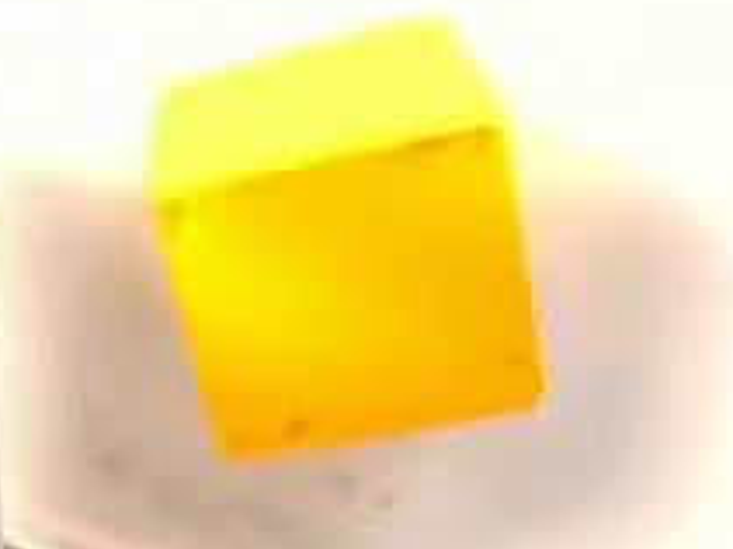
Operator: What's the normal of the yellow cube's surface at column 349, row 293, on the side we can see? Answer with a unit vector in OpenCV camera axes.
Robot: x=0.09, y=0.44, z=-0.89
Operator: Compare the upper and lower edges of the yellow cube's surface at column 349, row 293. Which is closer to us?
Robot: upper
